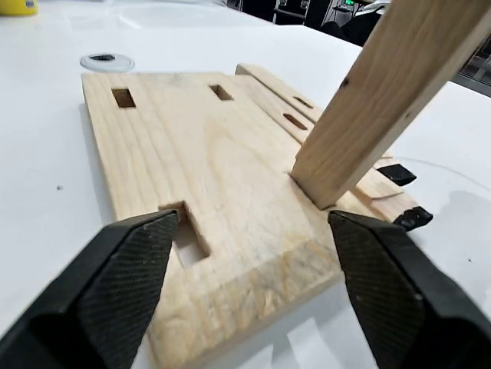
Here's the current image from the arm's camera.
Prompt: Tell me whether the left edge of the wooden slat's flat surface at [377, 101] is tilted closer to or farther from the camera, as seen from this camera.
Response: Farther.

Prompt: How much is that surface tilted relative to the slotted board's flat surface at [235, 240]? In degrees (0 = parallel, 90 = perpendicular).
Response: 83 degrees.

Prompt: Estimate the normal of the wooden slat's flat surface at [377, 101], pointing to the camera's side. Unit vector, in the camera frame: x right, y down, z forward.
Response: [-0.78, 0.15, -0.61]

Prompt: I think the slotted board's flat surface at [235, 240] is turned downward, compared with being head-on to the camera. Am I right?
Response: No.

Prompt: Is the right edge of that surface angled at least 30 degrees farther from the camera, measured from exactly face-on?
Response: No.

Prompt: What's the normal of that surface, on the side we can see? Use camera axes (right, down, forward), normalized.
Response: [0.24, -0.70, -0.67]

